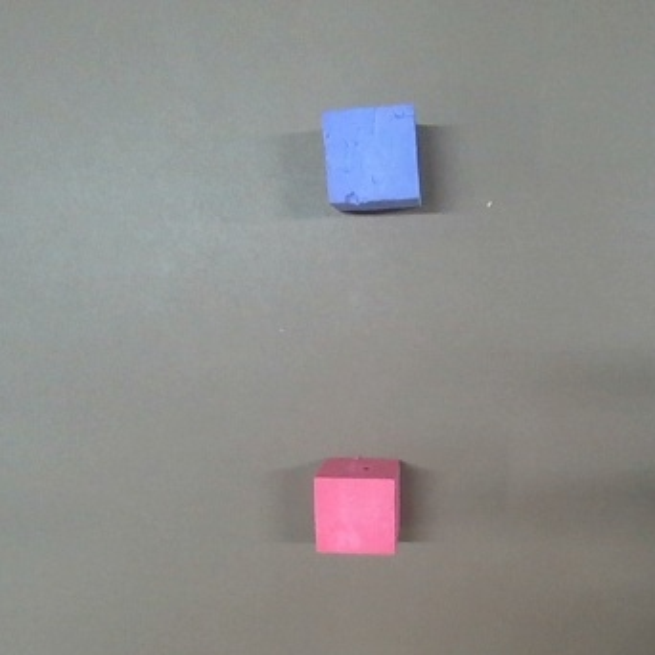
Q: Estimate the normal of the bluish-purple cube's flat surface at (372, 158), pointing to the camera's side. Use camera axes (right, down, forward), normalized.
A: x=-0.13, y=0.06, z=-0.99
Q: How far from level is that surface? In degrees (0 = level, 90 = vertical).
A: 1 degree
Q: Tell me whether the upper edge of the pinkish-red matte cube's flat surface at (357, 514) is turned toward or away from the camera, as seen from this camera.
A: toward
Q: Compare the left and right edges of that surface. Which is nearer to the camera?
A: right
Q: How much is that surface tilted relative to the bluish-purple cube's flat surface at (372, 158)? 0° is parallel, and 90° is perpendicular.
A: 5 degrees
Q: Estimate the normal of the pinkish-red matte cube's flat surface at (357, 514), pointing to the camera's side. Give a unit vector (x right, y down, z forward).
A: x=-0.21, y=0.10, z=-0.97
